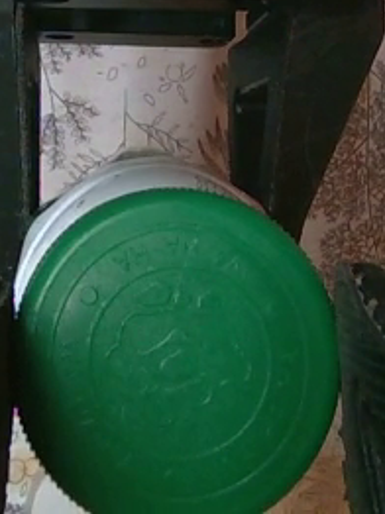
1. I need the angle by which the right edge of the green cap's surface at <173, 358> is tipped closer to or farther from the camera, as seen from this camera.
6° farther from the camera
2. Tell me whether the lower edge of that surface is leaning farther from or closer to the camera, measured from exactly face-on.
Farther from the camera
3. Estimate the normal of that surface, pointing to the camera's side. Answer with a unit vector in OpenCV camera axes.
(0.12, 0.13, -0.98)
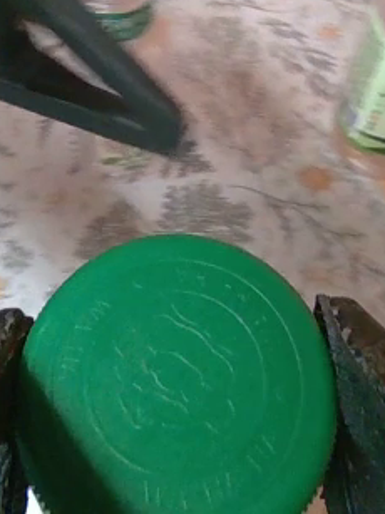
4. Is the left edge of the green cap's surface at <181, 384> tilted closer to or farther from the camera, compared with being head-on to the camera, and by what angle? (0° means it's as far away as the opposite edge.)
1° closer to the camera
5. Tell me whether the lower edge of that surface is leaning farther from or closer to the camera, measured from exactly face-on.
Closer to the camera
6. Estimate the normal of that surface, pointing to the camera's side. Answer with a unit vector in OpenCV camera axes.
(0.02, -0.41, -0.91)
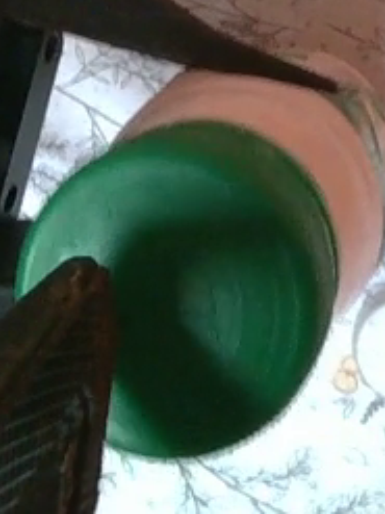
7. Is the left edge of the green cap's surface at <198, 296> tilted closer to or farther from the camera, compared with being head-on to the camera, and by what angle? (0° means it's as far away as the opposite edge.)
9° farther from the camera
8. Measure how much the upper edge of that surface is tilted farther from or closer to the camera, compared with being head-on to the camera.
16° closer to the camera
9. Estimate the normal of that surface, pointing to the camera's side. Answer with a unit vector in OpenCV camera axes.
(-0.16, 0.22, -0.96)
